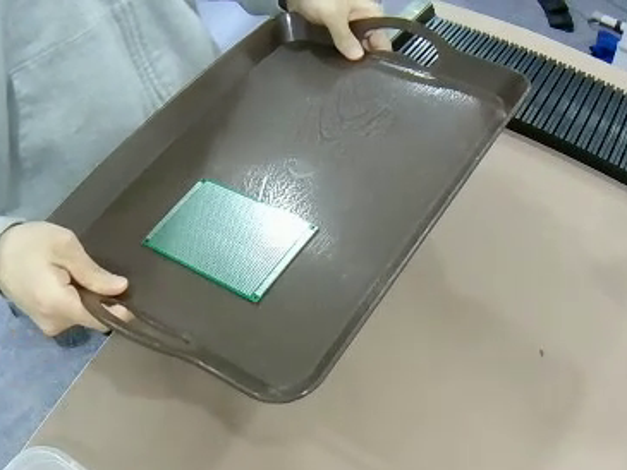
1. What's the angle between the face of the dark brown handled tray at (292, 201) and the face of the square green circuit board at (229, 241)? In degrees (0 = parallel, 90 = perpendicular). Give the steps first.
Normal (right, down, forward): x=-0.13, y=-0.63, z=-0.77
Other normal: x=-0.12, y=-0.63, z=-0.76
Result: 1°
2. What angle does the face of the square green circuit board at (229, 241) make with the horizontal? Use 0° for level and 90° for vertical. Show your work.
Normal (right, down, forward): x=-0.12, y=-0.63, z=-0.76
Up: x=-0.05, y=-0.62, z=-0.78
Result: 4°
